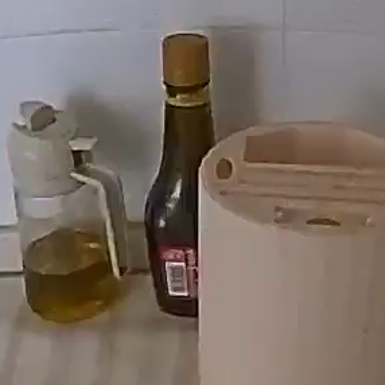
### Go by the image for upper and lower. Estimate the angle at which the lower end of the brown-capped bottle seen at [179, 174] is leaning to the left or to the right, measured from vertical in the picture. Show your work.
Ends: lower [167, 315]; upper [192, 33]
Result: 5° to the left

